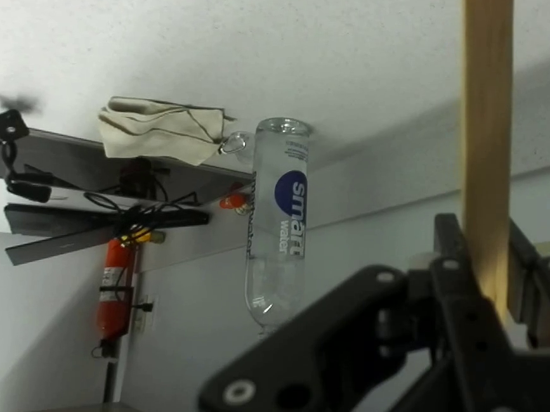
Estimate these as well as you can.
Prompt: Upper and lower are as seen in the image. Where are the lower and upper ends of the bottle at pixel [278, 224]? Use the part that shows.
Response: [273, 335] and [282, 117]

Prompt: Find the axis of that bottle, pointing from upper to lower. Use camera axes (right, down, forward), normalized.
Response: x=-0.04, y=0.98, z=-0.19

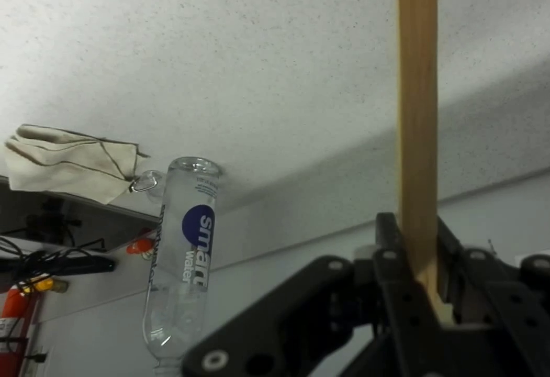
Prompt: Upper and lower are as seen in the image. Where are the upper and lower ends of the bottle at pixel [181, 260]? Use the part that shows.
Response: [196, 157] and [163, 376]

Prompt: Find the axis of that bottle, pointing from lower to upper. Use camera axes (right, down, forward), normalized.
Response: x=0.05, y=-0.91, z=0.41

